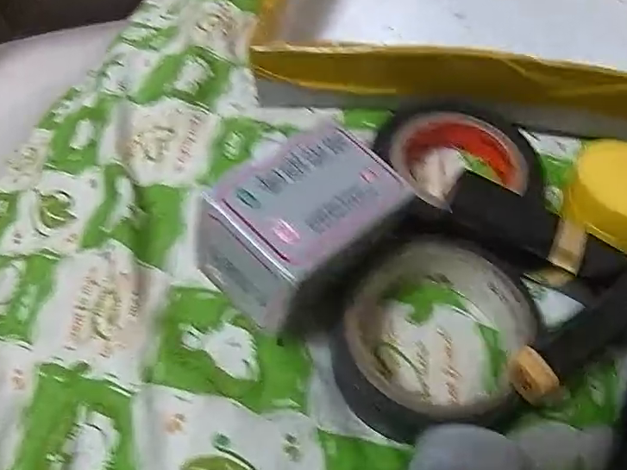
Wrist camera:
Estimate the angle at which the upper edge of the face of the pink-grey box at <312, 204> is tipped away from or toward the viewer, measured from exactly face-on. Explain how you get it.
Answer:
Normal (right, down, forward): (0.20, -0.55, -0.81)
Result: away by 38 degrees
